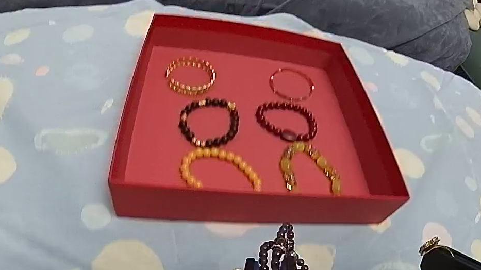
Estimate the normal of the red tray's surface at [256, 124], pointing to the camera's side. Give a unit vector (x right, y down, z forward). (0.21, -0.66, -0.72)
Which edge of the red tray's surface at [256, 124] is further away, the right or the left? Right.
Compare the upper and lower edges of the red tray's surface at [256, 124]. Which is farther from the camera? Upper.
